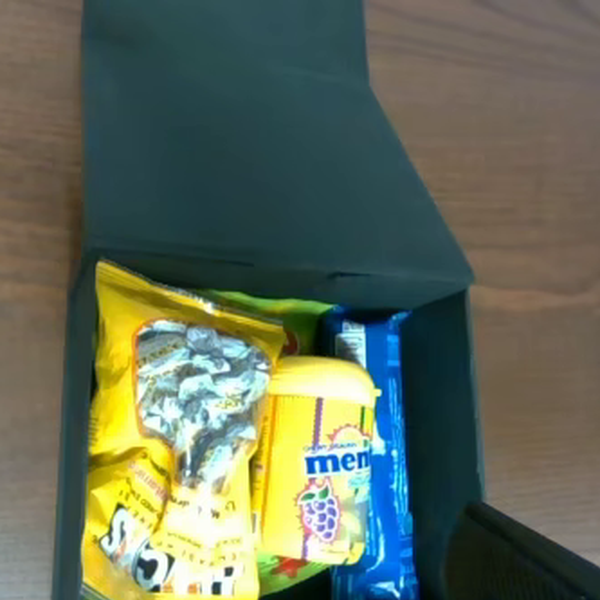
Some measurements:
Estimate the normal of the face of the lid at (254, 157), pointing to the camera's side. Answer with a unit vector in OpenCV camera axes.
[0.38, -0.64, -0.66]
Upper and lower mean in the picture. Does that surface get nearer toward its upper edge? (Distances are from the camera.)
No.
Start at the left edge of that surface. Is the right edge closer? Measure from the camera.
No.
